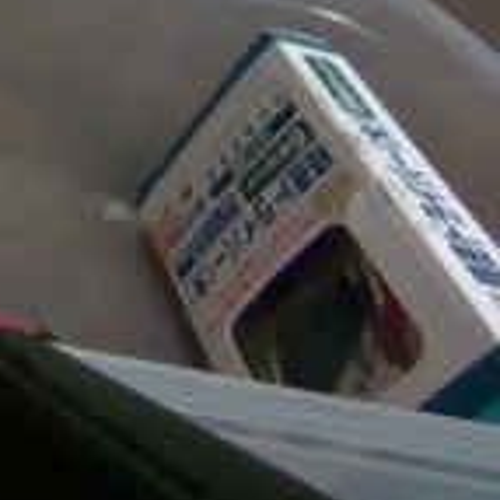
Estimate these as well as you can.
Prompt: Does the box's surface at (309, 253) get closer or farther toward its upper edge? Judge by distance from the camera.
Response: Farther

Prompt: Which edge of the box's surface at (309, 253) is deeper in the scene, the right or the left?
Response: Left

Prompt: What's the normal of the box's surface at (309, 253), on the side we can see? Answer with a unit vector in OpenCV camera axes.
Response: x=-0.83, y=-0.12, z=-0.54

